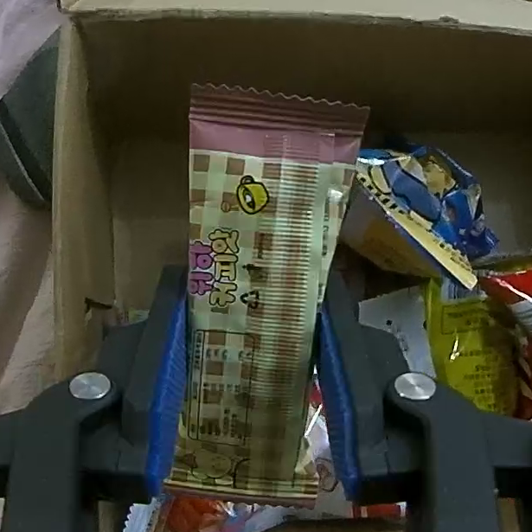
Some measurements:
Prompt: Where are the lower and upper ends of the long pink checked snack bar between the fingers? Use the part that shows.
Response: (228, 500) and (282, 91)

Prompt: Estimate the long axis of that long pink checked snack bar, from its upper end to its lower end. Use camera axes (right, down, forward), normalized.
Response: x=-0.12, y=0.98, z=0.17

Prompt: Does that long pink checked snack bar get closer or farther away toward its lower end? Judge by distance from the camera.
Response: Farther away

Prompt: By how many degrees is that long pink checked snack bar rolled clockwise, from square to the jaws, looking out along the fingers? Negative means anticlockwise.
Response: 7

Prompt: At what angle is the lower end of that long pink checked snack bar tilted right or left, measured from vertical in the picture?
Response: 7 degrees left

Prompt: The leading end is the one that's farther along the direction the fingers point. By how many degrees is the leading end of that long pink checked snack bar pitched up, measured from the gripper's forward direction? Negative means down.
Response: 73

